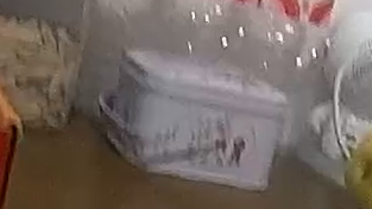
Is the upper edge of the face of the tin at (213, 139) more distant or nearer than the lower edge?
nearer
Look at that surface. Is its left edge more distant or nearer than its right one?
nearer
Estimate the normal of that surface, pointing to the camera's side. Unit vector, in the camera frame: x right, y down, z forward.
x=0.37, y=0.22, z=-0.90
